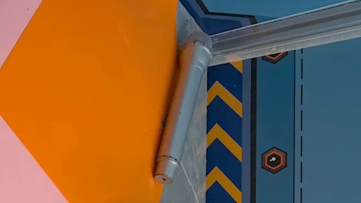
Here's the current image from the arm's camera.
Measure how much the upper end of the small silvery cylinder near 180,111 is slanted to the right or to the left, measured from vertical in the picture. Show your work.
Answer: Ends: upper 201,31; lower 161,183
Result: Right by 15°
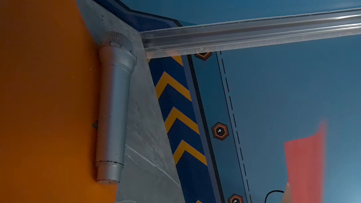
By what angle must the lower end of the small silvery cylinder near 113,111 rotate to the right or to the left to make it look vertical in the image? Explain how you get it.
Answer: Ends: lower 108,183; upper 119,33
Result: Turn it right by 5°
